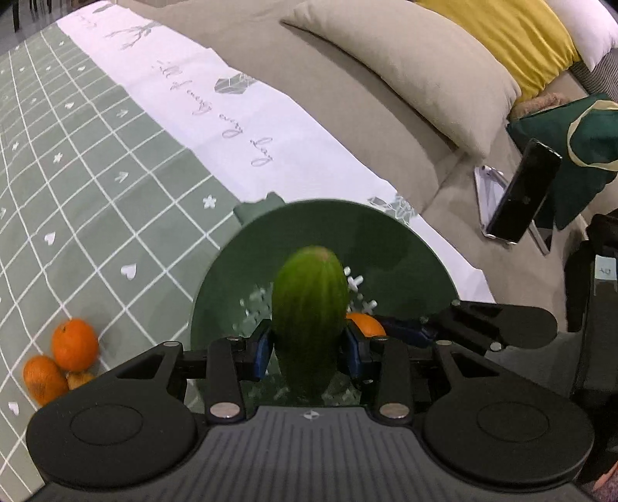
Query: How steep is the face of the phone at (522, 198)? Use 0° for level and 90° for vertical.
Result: 63 degrees.
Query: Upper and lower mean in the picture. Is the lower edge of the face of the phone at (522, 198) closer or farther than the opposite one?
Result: Farther.
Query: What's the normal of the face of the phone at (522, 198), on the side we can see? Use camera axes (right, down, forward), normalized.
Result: (-0.06, 0.62, -0.79)
